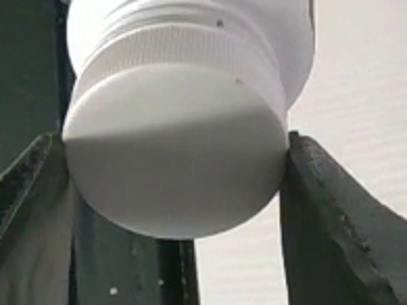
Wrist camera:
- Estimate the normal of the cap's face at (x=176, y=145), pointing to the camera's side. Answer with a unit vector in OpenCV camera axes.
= [-0.03, 0.61, -0.79]
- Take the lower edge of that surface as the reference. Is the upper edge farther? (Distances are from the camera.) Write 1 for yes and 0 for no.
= 0
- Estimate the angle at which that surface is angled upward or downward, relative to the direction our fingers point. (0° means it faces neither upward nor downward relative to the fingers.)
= up by 19 deg
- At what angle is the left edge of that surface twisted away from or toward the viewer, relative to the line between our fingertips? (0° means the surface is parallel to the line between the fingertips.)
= away by 3 deg
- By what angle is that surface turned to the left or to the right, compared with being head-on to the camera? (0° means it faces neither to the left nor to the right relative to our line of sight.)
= left by 4 deg
